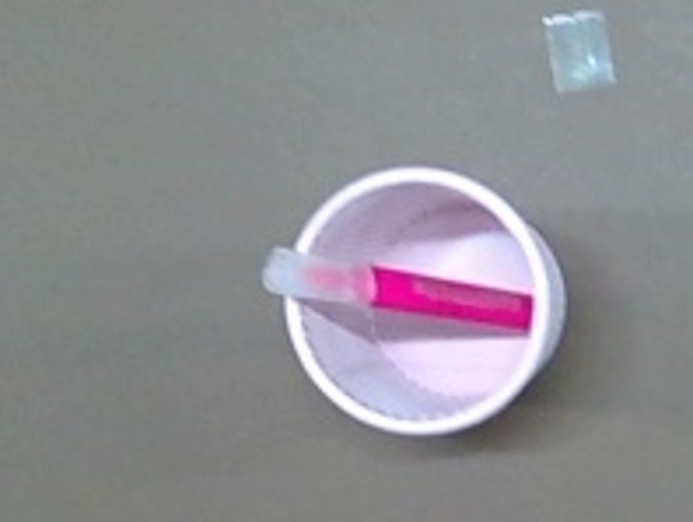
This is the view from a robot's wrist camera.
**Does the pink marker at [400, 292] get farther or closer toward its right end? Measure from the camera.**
farther

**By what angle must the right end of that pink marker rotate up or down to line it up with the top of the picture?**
turn it 9° up

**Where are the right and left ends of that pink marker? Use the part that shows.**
[532, 312] and [263, 271]

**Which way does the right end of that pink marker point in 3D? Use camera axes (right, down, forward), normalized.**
x=0.86, y=0.13, z=0.49

